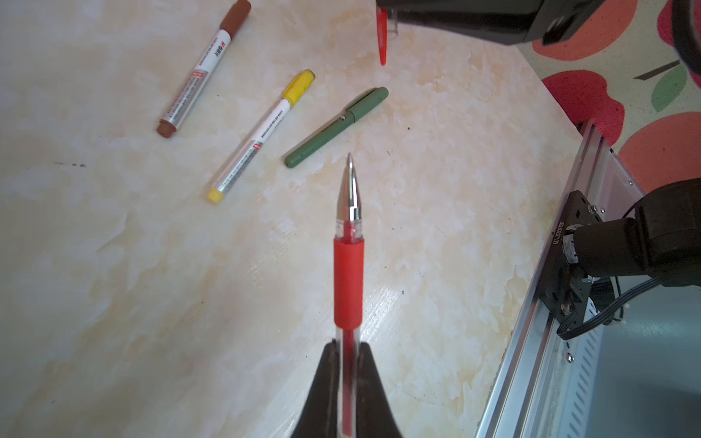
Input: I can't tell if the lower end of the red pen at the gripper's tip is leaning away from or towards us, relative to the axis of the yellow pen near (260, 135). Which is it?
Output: away
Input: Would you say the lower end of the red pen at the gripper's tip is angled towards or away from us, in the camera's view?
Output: away
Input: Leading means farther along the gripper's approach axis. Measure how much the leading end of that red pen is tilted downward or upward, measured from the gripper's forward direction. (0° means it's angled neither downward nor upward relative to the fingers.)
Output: 72 deg up
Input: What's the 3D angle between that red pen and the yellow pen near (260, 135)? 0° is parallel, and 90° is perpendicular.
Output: 42 deg
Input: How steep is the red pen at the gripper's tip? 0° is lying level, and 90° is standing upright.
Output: 23 deg
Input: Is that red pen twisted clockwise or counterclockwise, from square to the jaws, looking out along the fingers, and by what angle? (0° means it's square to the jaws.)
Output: 1 deg CW
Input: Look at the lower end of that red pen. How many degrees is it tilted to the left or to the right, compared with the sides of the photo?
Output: 1 deg left
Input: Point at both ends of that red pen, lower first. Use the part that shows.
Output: (345, 437) and (352, 153)
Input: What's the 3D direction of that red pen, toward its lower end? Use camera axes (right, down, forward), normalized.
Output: x=-0.02, y=0.99, z=0.16
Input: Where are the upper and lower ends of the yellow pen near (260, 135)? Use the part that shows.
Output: (311, 70) and (209, 200)
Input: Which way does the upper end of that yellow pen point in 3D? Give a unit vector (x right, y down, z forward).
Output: x=0.41, y=-0.81, z=0.41
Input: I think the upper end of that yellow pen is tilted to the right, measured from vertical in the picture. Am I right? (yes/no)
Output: yes
